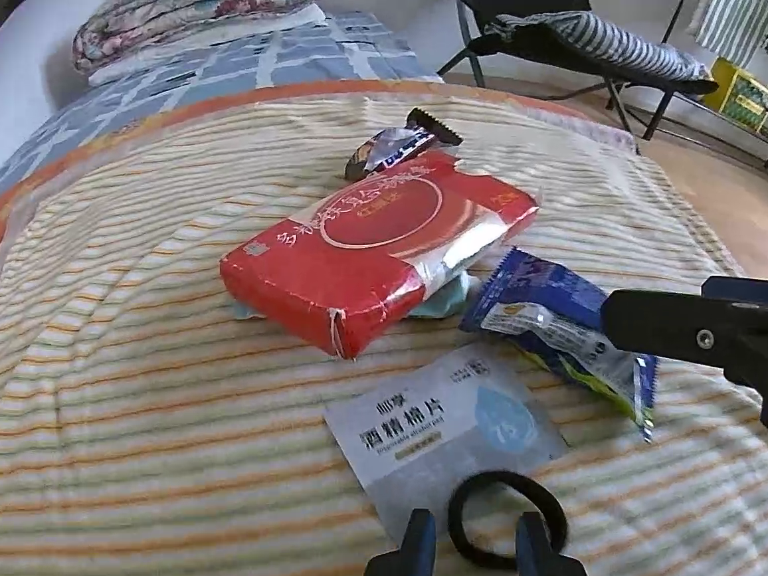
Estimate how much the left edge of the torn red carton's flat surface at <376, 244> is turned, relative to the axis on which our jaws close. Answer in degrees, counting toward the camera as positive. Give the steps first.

Normal (right, down, forward): (-0.06, -0.78, -0.62)
Line between the fingertips: (0.98, -0.02, -0.20)
Result: 5

